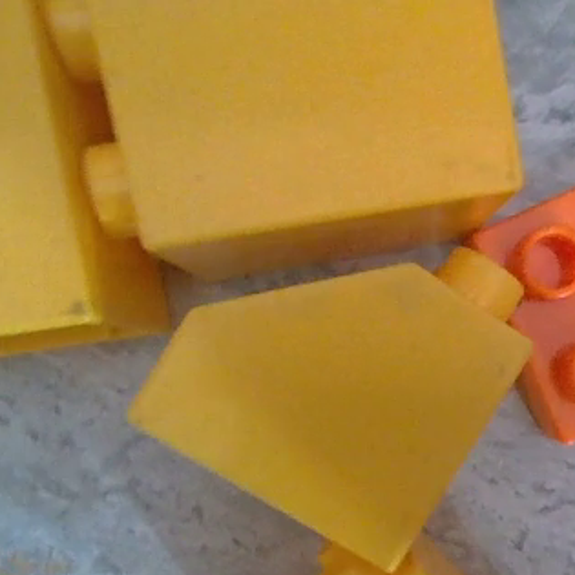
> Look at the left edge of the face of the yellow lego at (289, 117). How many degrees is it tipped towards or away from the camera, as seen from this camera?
away by 4 deg
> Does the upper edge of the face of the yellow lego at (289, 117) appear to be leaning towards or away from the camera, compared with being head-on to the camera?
away
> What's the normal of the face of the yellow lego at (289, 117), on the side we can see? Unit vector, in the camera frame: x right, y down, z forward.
(-0.09, -0.08, -0.99)
